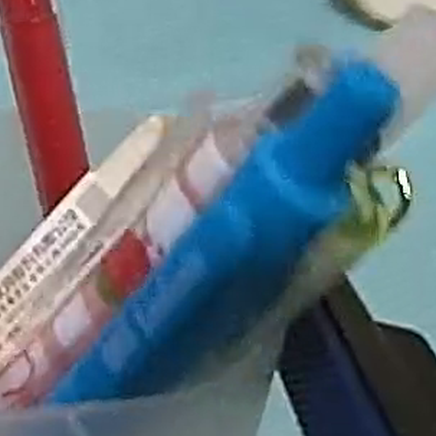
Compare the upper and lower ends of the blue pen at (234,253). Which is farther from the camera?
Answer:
The lower end.
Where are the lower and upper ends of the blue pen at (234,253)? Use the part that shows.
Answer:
(73,423) and (385,72)
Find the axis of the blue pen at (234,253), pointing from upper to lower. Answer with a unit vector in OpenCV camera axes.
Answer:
[-0.58, 0.68, 0.45]
